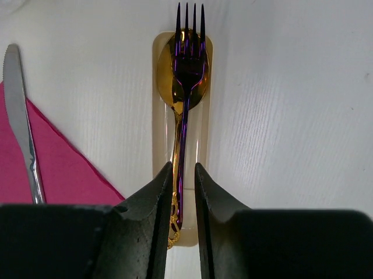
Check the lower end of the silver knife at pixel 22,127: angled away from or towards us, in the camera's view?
Away from us

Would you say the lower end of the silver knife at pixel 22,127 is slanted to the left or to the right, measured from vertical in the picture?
To the right

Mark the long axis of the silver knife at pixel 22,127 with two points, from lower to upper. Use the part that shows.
39,204 and 3,43

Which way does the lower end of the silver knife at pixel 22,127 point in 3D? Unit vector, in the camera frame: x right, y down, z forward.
(-0.01, 0.95, 0.31)

